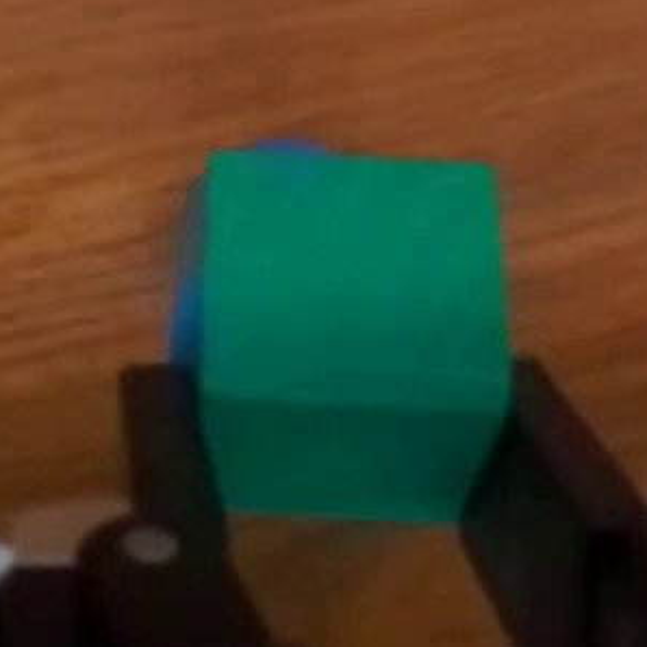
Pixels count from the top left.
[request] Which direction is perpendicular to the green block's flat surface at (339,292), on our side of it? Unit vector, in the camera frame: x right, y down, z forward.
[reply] (0.07, -0.53, -0.85)
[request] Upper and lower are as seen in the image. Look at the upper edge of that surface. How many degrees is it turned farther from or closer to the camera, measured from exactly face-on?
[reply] Farther from the camera by 33°.
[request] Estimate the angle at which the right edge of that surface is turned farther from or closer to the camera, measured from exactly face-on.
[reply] Farther from the camera by 5°.
